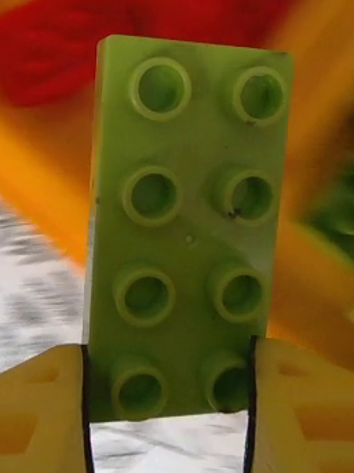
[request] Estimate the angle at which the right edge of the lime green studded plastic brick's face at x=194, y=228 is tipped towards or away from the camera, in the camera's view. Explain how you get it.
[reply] Normal (right, down, forward): x=0.24, y=0.18, z=-0.95
Result: Away from the camera by 16 degrees.
